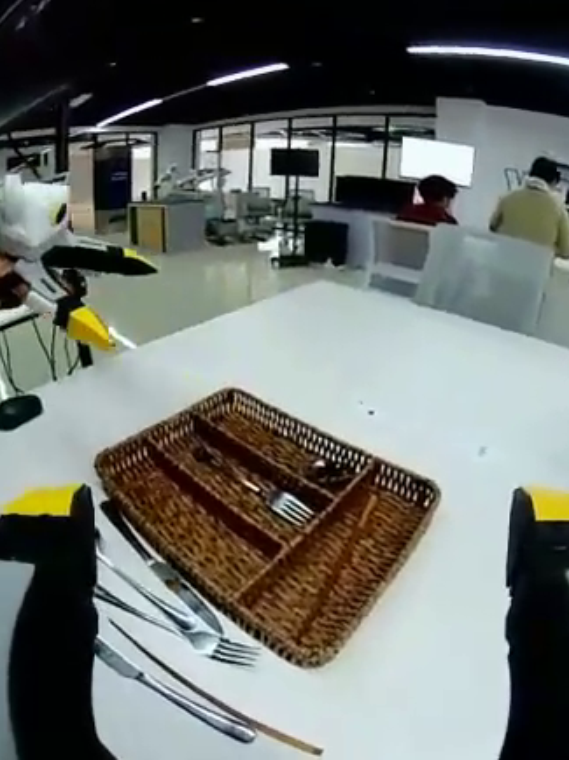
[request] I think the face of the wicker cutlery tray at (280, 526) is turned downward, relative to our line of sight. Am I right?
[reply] no
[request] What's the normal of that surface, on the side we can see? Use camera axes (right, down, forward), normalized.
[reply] (0.01, -0.84, -0.53)
